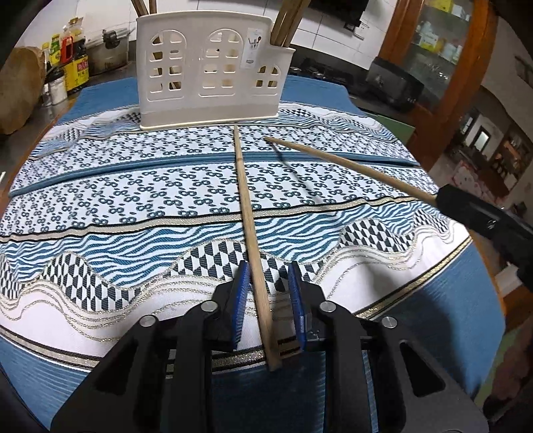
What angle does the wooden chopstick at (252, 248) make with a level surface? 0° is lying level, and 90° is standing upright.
1°
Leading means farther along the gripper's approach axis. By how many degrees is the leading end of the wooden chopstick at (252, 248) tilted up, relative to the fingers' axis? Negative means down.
40
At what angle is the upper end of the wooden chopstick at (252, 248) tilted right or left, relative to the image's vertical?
left by 9°
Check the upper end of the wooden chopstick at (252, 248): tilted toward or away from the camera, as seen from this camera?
away from the camera
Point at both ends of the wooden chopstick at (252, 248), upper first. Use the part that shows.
(234, 125) and (275, 370)
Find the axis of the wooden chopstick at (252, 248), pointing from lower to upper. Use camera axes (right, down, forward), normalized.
[-0.18, -0.81, 0.56]
